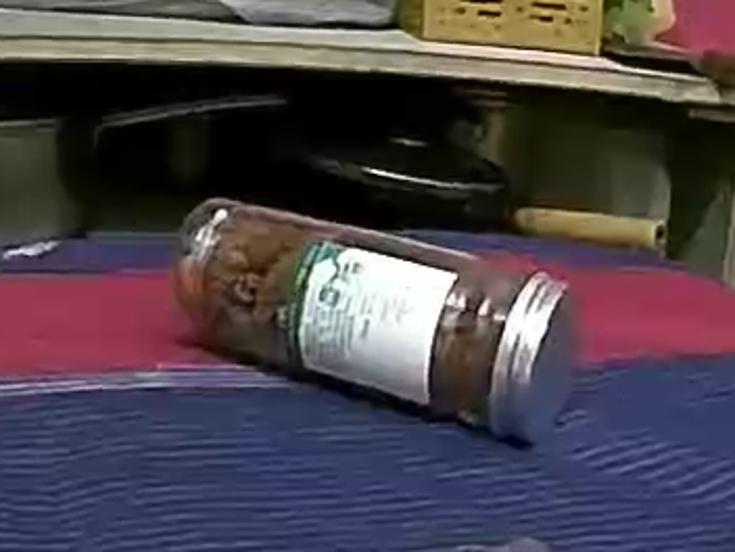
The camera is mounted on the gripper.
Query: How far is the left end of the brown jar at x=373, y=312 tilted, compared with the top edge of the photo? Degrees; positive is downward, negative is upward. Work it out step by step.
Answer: Ends: left x=173, y=259; right x=570, y=369
Result: -15
